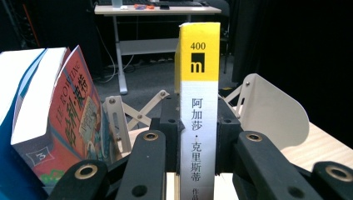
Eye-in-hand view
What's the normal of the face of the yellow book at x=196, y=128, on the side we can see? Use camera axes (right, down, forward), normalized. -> (0.01, 0.14, -0.99)
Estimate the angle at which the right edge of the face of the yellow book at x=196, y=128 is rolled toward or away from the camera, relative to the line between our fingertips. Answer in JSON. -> {"direction": "away", "degrees": 1}
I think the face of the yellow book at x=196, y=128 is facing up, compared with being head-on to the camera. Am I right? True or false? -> False
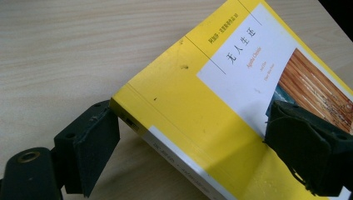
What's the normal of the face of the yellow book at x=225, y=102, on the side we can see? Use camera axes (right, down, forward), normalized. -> (0.36, -0.31, -0.88)
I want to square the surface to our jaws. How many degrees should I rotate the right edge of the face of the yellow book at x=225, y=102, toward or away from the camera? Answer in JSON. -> {"turn": "toward", "degrees": 21}
